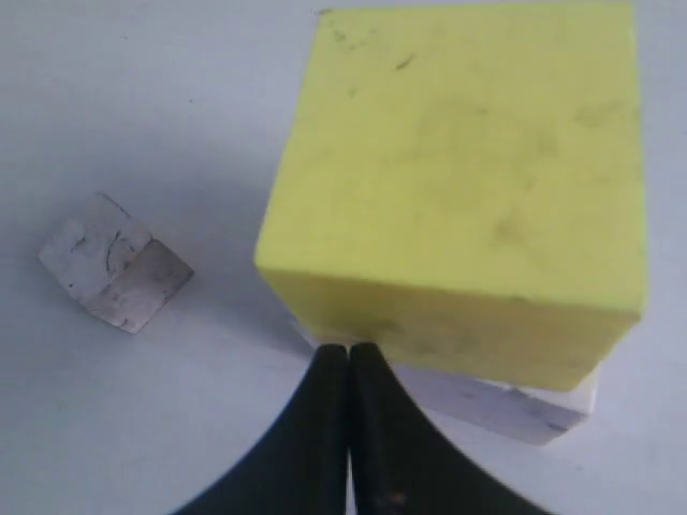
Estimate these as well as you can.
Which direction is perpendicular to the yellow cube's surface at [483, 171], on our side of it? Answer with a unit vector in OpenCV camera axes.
x=-0.20, y=-0.38, z=-0.90
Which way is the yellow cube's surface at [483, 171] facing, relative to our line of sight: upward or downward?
Up
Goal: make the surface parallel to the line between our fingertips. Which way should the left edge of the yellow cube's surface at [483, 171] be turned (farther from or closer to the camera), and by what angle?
Turn it 13 degrees closer to the camera
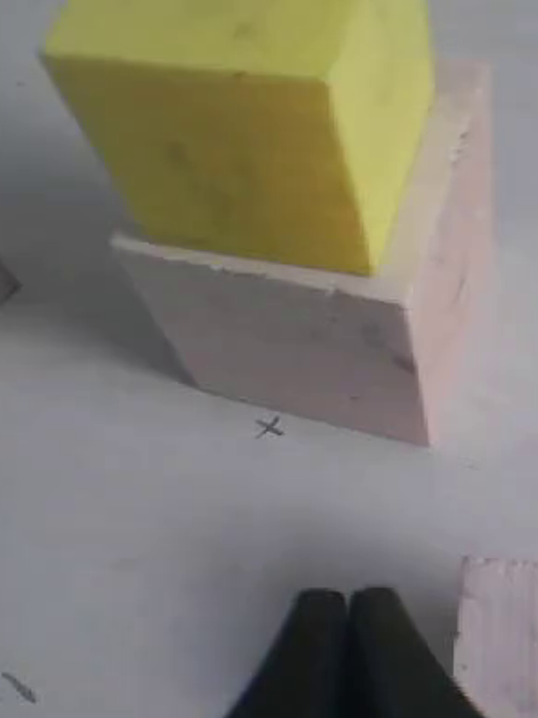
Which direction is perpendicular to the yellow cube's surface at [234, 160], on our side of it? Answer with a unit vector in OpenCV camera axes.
x=-0.33, y=0.85, z=-0.41
